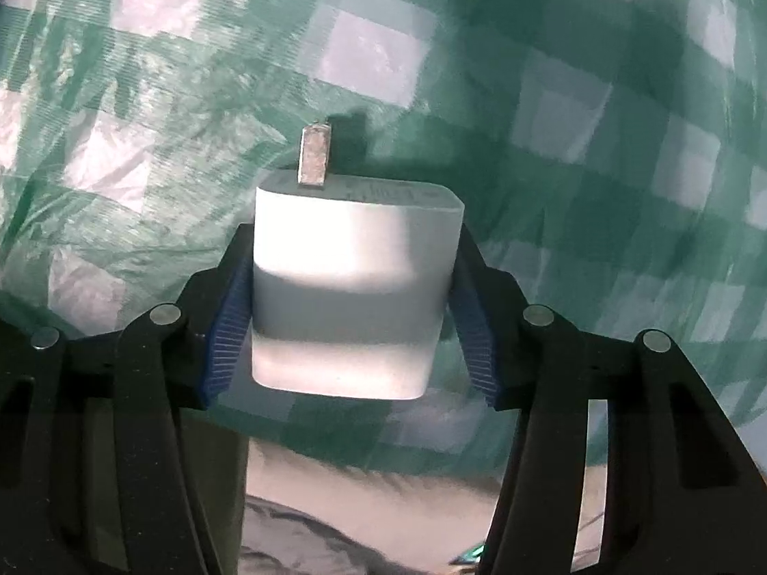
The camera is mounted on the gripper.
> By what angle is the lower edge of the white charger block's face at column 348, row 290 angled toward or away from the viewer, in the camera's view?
25° away.
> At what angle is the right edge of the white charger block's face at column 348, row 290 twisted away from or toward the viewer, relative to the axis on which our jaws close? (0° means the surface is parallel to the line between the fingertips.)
0°.
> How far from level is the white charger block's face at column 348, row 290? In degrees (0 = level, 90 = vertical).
3°.
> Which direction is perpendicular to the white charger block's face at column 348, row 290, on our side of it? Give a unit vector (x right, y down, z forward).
[0.07, 0.42, -0.91]
